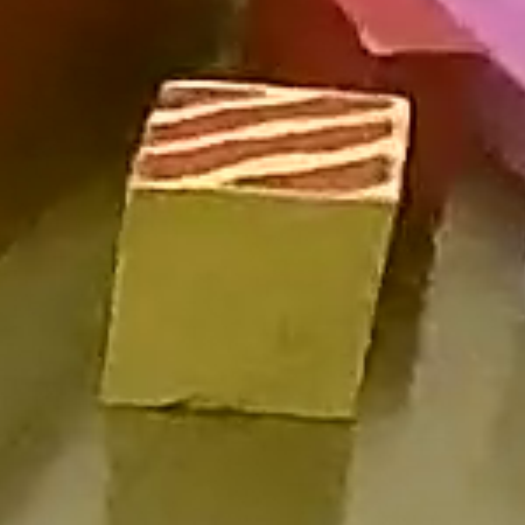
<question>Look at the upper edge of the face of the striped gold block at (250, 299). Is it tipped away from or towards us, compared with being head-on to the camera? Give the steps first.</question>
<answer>Normal (right, down, forward): x=-0.18, y=0.35, z=-0.92
Result: Towards.</answer>
